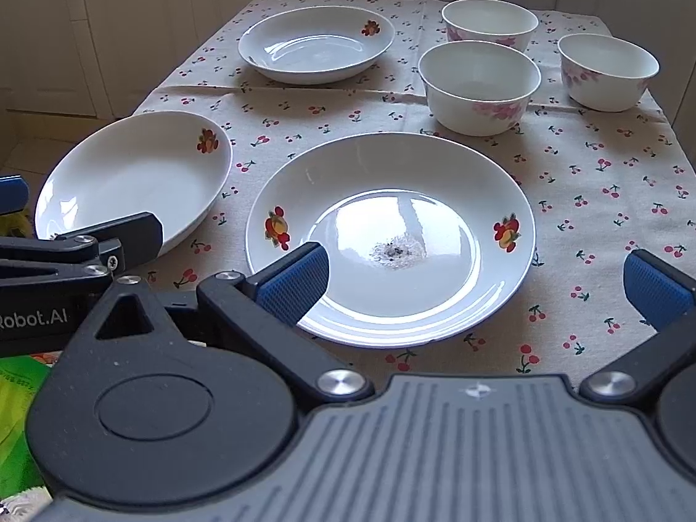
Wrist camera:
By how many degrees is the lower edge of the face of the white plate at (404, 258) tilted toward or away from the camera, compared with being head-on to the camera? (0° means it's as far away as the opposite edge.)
Toward the camera by 38°

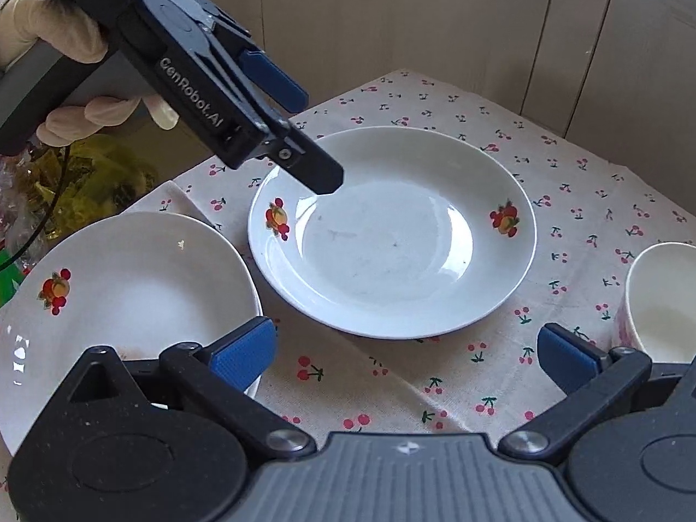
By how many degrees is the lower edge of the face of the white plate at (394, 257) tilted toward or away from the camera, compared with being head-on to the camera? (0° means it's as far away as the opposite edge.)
Toward the camera by 39°

